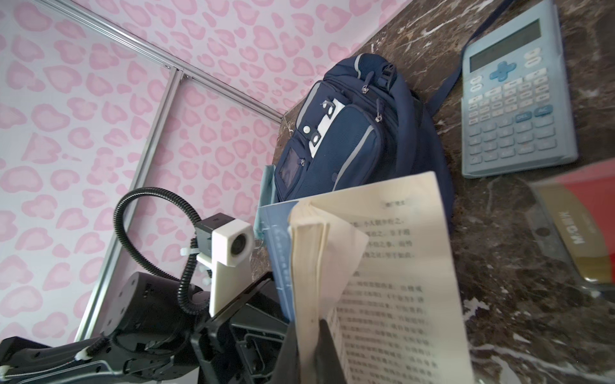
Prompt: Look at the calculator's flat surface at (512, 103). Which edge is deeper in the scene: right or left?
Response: Left.

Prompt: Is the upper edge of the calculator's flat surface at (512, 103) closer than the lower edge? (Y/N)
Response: N

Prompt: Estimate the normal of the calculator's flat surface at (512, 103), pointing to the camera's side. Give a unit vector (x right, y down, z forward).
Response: (-0.82, -0.30, -0.49)

